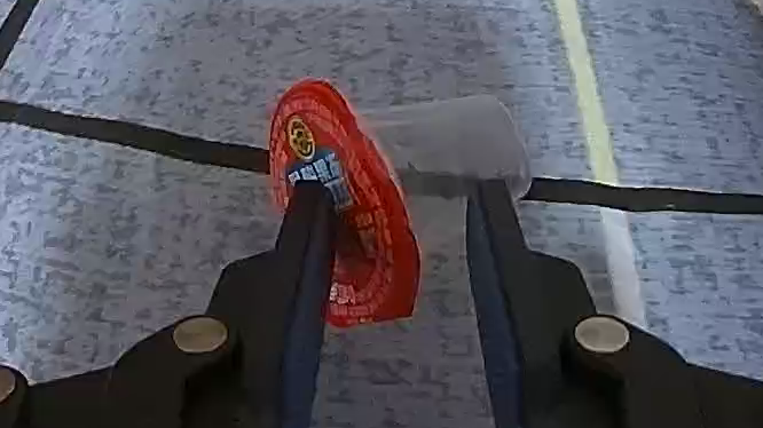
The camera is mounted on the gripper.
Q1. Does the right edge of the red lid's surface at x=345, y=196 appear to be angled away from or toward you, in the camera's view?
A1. Toward

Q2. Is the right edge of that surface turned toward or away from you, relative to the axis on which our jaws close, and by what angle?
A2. Toward by 45 degrees

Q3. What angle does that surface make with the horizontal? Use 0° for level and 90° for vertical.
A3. 73 degrees

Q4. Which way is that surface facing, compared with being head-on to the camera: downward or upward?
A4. Down

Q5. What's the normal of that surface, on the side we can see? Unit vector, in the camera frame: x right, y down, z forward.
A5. x=-0.72, y=0.31, z=-0.63

